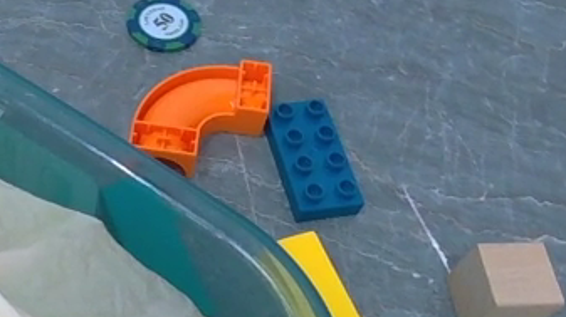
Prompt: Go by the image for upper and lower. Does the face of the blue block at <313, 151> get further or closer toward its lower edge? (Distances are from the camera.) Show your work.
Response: Normal (right, down, forward): x=0.19, y=-0.60, z=-0.78
Result: closer

